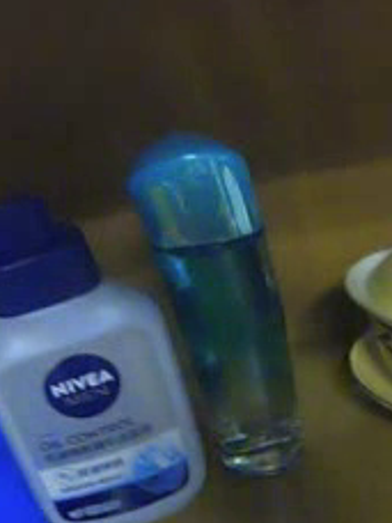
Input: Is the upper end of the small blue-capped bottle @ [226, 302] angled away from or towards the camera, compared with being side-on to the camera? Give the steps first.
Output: Ends: upper [174, 135]; lower [261, 474]
Axis, lower to upper (right, down, forward): [-0.19, -0.90, -0.39]
Result: Towards the camera.
